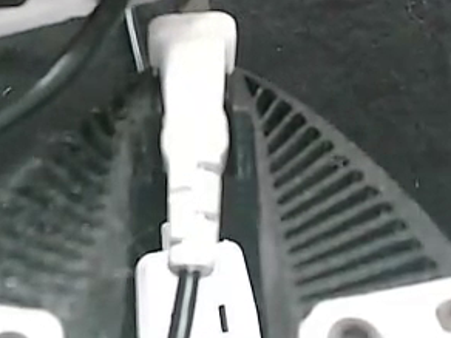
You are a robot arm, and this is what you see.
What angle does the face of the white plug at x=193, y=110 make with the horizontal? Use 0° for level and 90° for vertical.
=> 10 deg
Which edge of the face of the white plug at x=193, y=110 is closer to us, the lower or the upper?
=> lower
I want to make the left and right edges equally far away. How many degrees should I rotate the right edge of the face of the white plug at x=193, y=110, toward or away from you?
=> turn it toward me by 6 deg
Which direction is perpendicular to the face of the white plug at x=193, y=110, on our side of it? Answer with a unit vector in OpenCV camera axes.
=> [0.14, -0.29, -0.95]
